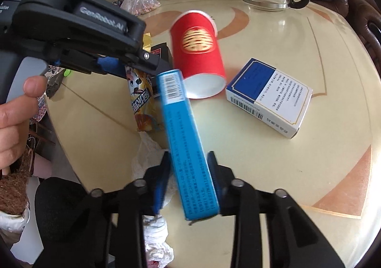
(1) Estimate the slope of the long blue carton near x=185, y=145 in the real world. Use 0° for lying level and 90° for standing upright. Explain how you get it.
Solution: Ends: upper x=168, y=70; lower x=203, y=219
Axis, lower to upper (right, down, forward): x=-0.23, y=-0.91, z=0.36
Up: x=-0.26, y=-0.38, z=-0.89
Result: 5 degrees.
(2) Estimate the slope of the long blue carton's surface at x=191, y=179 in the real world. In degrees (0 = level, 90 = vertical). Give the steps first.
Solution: Normal (right, down, forward): x=-0.16, y=-0.36, z=-0.92
Up: x=-0.26, y=-0.38, z=-0.89
Result: 6 degrees.
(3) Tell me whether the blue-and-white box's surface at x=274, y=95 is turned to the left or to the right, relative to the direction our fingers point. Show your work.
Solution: Normal (right, down, forward): x=-0.26, y=-0.36, z=-0.89
Fingers: x=-0.01, y=-0.35, z=0.94
Result: To the left.
